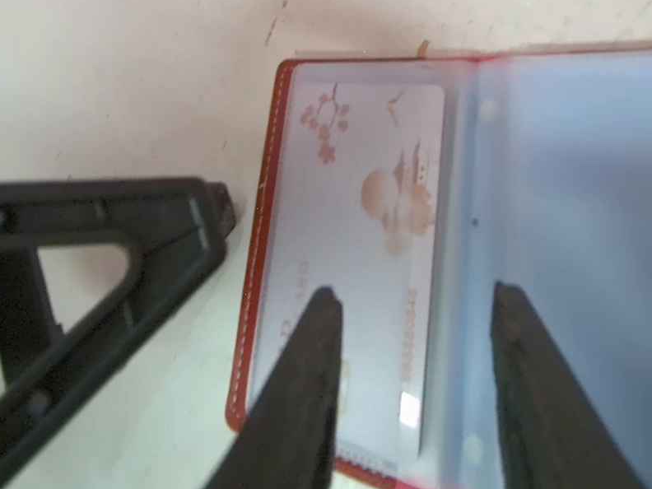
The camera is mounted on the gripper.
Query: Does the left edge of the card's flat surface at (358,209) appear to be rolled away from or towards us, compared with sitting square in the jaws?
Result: away from us
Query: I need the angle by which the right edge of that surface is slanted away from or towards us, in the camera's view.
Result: 34° towards us
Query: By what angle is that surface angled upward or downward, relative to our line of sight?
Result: 1° downward
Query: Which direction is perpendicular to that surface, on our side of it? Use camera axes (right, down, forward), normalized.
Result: x=-0.61, y=0.05, z=-0.79
